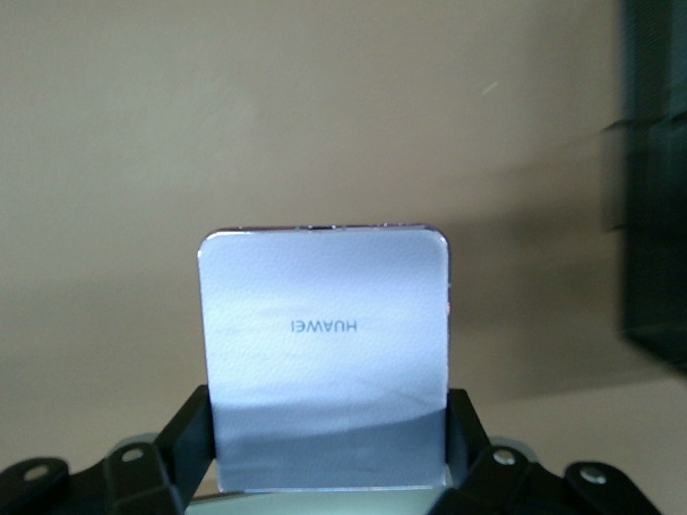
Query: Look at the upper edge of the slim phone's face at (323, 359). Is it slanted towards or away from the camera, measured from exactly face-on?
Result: Towards
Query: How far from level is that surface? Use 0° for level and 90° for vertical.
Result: 4°
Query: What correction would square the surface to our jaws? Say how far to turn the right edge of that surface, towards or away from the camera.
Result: 0°
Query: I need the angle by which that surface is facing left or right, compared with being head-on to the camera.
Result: 5° left
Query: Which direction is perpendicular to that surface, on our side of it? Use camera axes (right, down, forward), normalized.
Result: (-0.04, 0.14, -0.99)
